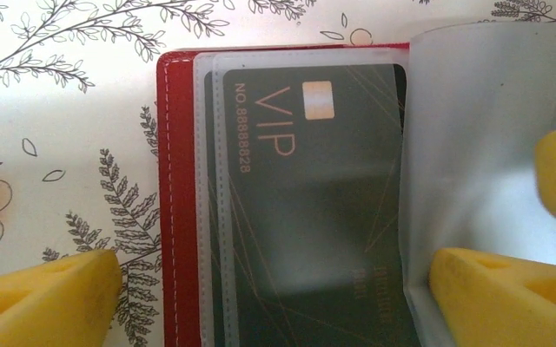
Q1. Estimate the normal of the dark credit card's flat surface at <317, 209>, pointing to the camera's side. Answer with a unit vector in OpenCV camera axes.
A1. x=0.02, y=-0.02, z=-1.00

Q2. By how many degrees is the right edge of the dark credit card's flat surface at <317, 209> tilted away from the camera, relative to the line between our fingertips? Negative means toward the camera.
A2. 3

